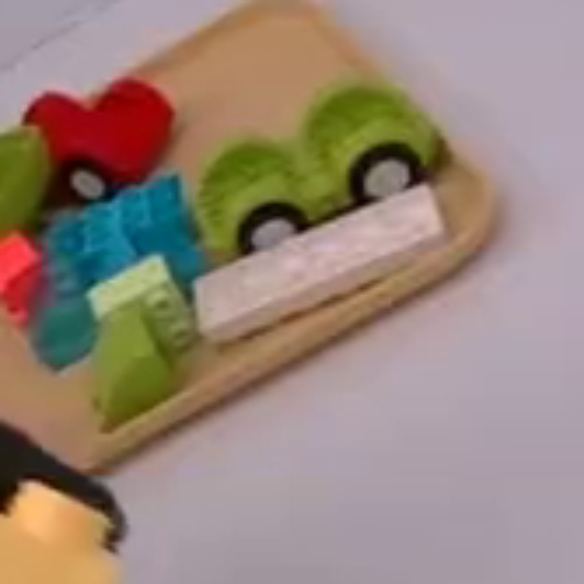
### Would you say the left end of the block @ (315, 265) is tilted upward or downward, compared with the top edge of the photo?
down

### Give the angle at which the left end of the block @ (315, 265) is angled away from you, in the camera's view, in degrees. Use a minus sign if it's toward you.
7

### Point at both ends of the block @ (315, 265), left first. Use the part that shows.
(194, 318) and (441, 211)

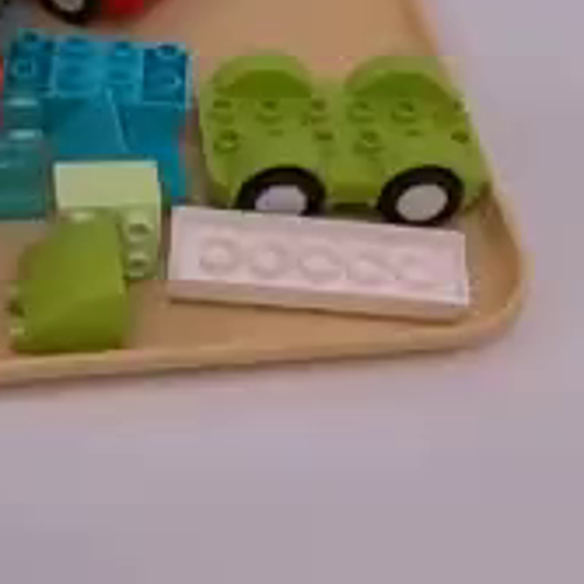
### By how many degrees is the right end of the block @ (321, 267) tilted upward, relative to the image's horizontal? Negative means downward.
-5

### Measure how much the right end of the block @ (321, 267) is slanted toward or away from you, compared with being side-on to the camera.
away by 5 deg

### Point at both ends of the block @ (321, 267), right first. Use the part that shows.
(472, 281) and (169, 254)

